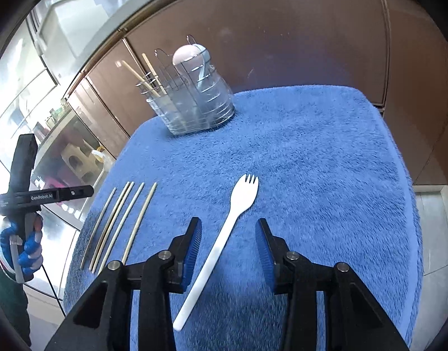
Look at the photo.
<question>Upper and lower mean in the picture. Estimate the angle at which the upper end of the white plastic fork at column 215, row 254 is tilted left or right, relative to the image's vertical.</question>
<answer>27 degrees right</answer>
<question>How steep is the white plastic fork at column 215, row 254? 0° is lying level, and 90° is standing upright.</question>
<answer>2 degrees</answer>
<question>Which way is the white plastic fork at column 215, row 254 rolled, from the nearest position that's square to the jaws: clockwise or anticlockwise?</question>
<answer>clockwise</answer>
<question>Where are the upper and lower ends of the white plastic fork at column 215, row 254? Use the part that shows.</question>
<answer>column 252, row 174 and column 174, row 330</answer>
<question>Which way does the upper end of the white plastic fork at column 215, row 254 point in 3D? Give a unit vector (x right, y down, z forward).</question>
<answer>x=0.43, y=-0.81, z=0.40</answer>
